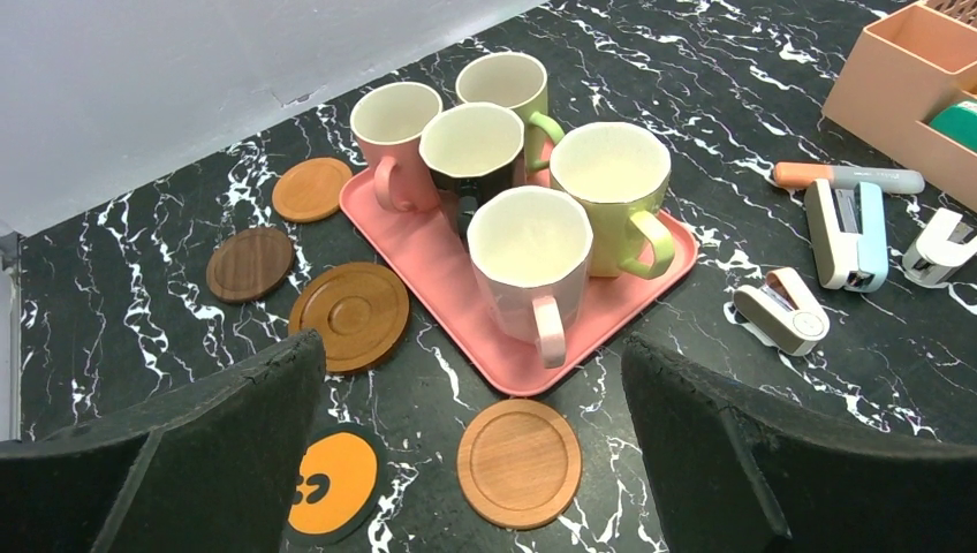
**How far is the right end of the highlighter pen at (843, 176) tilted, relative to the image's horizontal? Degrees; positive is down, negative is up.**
3

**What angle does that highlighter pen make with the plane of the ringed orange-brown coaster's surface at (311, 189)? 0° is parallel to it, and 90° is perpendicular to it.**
2°.

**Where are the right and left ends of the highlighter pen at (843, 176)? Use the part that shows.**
(926, 180) and (773, 173)

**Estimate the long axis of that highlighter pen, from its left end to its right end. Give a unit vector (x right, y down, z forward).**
x=0.98, y=0.08, z=-0.16

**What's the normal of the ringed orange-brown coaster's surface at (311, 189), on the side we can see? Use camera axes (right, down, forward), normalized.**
x=-0.12, y=-0.55, z=-0.83

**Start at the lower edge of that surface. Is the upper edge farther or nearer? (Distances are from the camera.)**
Farther.

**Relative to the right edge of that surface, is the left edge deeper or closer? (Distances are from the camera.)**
Deeper.

